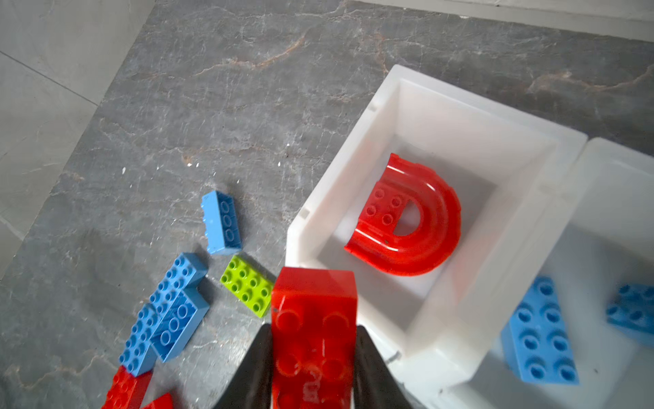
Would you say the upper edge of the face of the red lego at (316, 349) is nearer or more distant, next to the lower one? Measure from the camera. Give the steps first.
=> Normal (right, down, forward): x=0.01, y=0.10, z=-0.99
Result: Nearer.
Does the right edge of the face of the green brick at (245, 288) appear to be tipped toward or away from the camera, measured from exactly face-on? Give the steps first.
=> Normal (right, down, forward): x=-0.24, y=-0.22, z=-0.95
Result: Toward.
